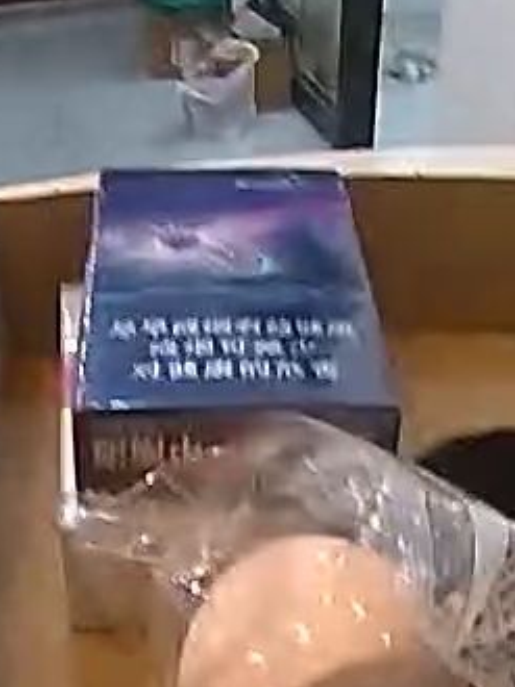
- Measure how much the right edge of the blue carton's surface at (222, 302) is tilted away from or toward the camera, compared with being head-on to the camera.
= 3° away from the camera
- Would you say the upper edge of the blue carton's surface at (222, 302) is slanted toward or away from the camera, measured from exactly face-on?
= away from the camera
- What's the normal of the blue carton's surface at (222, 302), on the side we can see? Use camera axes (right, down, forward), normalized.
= [0.04, -0.86, -0.51]
